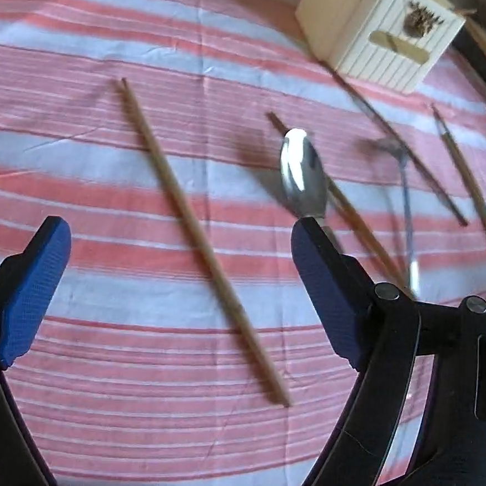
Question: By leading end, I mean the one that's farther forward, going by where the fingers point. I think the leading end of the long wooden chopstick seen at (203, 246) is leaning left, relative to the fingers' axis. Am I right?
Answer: yes

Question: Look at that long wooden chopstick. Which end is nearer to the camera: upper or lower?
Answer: the lower end

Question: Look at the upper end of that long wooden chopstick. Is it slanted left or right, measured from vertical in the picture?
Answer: left

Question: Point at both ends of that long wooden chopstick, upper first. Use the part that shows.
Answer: (121, 79) and (289, 406)

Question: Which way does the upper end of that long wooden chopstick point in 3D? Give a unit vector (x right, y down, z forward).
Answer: [-0.48, -0.86, 0.17]

